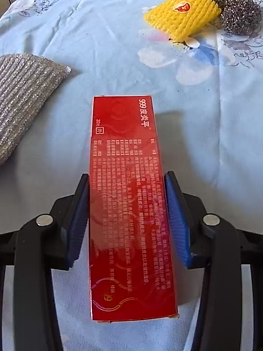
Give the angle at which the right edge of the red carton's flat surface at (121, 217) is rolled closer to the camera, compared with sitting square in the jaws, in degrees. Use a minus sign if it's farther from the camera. 1
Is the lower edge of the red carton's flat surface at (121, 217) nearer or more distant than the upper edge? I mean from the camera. Nearer.
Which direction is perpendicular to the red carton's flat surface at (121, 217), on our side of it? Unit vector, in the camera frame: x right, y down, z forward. x=0.01, y=-0.39, z=-0.92
